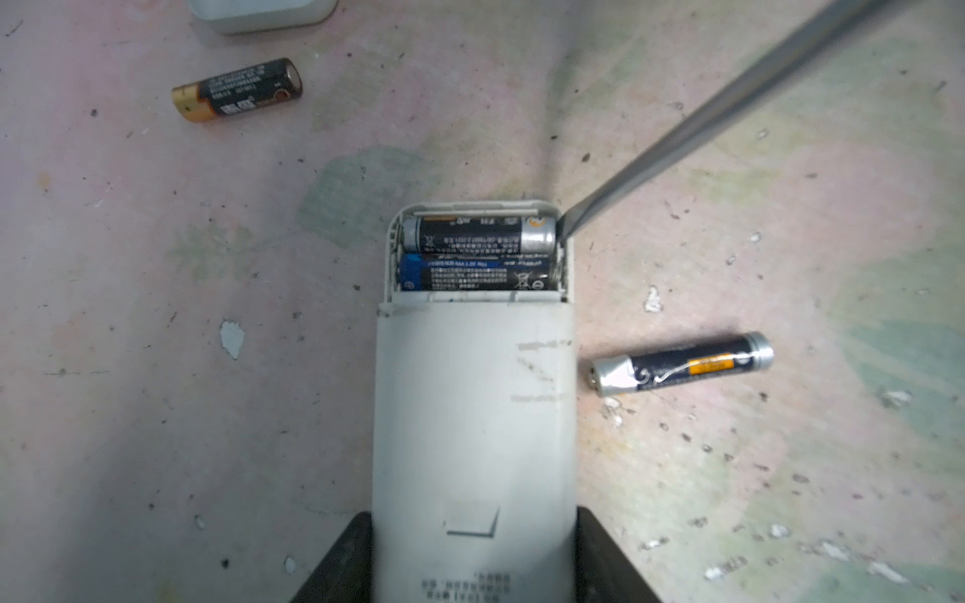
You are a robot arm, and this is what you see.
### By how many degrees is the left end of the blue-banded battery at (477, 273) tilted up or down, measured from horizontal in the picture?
0 degrees.

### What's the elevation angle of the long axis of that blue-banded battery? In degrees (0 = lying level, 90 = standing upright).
5 degrees.

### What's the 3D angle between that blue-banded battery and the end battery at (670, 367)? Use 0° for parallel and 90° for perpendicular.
14 degrees.

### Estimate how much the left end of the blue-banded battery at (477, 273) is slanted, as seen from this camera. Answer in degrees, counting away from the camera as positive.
3

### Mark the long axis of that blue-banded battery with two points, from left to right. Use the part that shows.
(398, 272) and (557, 273)

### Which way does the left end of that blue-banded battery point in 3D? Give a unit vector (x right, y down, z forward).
(-1.00, -0.01, 0.03)

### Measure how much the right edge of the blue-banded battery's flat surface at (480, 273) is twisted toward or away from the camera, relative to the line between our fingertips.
Toward the camera by 5 degrees.

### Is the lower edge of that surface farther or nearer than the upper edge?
Nearer.

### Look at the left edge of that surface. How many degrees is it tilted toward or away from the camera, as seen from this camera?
Away from the camera by 2 degrees.

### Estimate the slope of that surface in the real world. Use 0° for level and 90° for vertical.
5 degrees.

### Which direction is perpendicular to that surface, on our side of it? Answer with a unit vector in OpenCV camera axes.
(-0.03, -0.11, -0.99)

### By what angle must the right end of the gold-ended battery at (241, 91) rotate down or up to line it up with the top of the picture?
Turn it down by 16 degrees.

